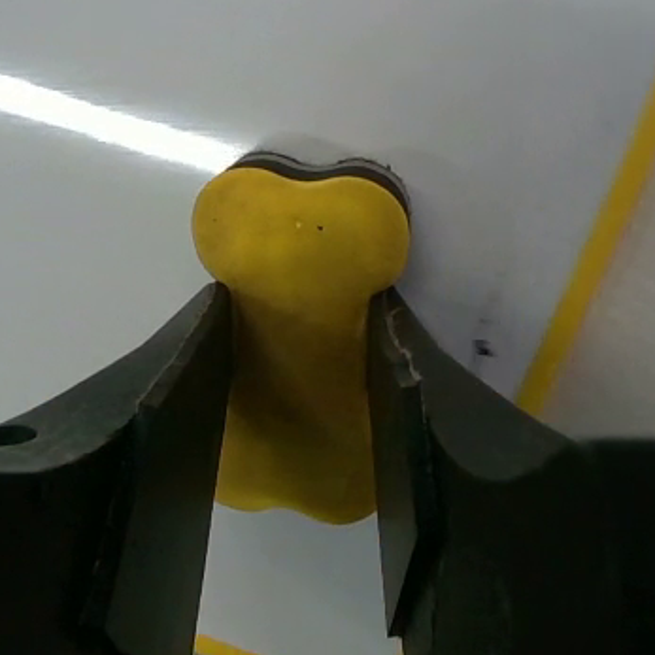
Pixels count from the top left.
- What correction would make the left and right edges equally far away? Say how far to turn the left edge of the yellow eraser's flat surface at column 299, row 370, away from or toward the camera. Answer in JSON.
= {"turn": "toward", "degrees": 9}
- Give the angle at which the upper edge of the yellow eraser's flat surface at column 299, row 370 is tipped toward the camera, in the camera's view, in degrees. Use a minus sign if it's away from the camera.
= 29
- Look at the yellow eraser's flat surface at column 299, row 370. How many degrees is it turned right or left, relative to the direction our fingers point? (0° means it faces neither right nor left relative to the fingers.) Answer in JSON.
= {"direction": "left", "degrees": 6}
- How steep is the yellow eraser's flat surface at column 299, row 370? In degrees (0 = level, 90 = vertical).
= 30 deg
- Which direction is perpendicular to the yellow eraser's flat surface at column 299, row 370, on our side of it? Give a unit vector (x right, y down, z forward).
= [-0.10, 0.42, -0.90]
